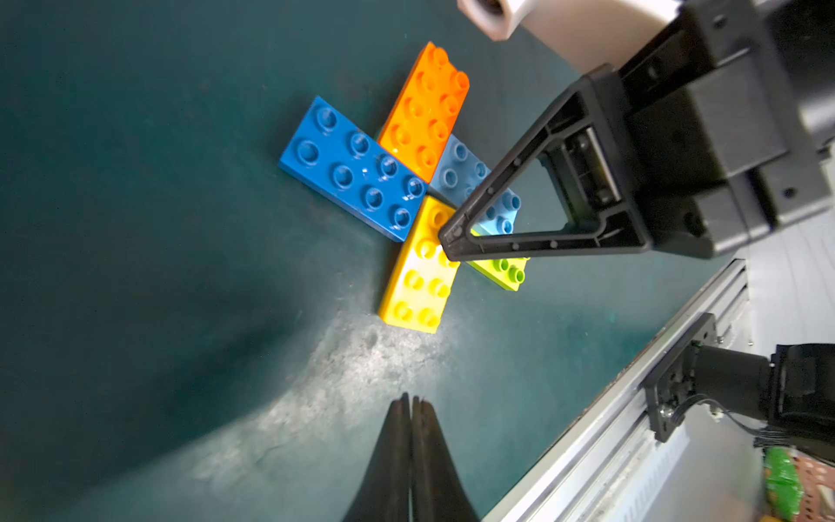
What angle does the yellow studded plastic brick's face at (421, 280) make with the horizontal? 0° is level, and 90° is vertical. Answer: 10°.
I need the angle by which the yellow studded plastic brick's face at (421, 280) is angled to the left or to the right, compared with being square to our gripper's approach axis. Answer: 26° right.
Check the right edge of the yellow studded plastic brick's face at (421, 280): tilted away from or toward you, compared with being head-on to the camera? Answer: Away.
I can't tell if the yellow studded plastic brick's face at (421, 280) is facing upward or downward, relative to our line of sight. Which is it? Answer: Down.
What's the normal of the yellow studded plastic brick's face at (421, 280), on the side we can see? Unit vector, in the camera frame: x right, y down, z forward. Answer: (0.42, 0.15, -0.89)
